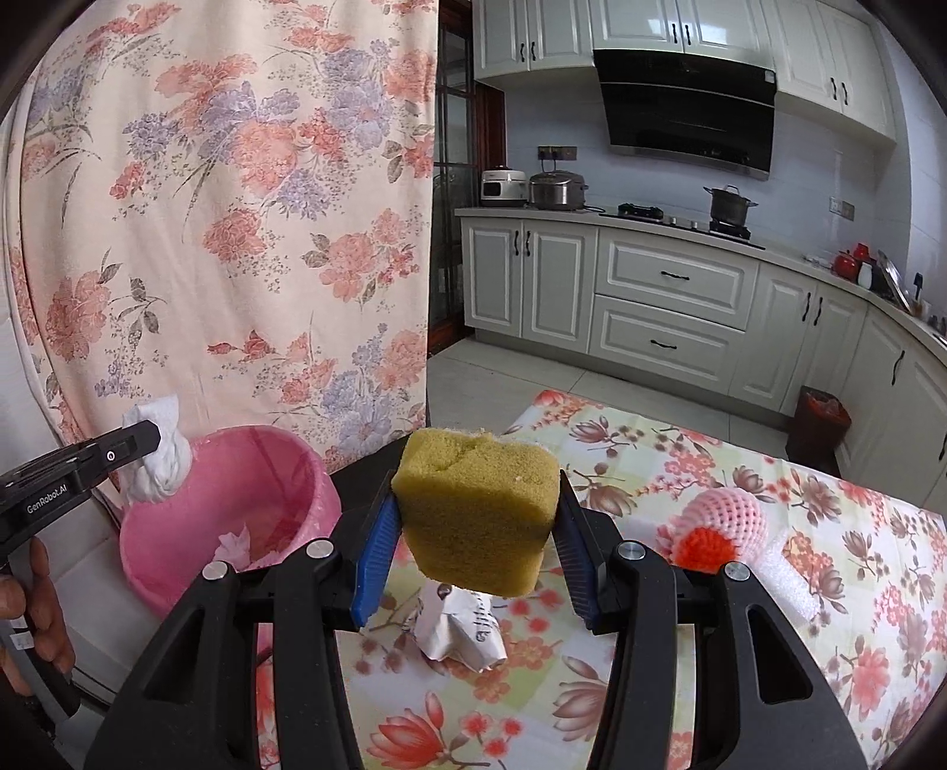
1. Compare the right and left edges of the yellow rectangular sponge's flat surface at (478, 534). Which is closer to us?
Right.
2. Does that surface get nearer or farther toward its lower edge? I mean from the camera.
Farther.
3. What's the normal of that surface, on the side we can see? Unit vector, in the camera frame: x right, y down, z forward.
[-0.26, 0.53, -0.81]
